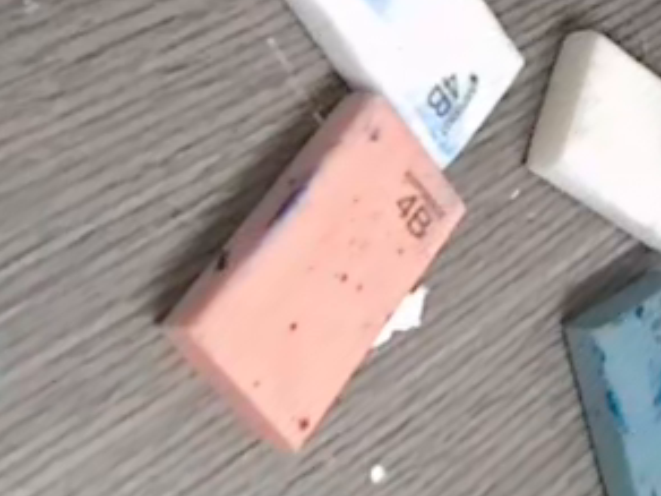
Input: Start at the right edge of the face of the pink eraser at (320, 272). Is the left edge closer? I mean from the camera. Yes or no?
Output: yes
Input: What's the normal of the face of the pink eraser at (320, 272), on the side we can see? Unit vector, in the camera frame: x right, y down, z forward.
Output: x=0.59, y=0.01, z=-0.81
